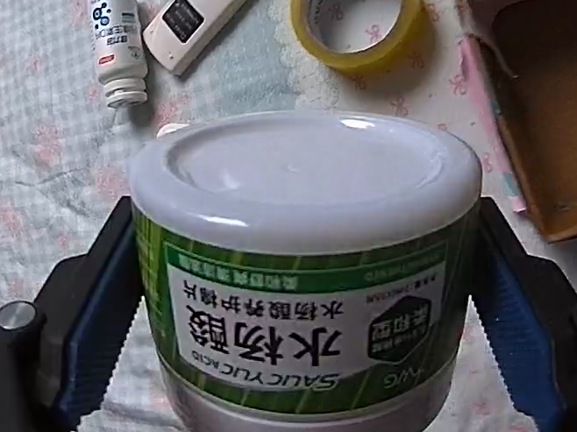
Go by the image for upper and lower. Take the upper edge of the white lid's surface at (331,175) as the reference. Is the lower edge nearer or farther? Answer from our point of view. nearer
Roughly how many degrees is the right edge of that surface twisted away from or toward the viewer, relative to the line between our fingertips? toward by 2 degrees
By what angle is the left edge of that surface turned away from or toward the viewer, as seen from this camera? away by 3 degrees
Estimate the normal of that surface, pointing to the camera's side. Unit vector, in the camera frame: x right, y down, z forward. [-0.05, -0.88, -0.47]
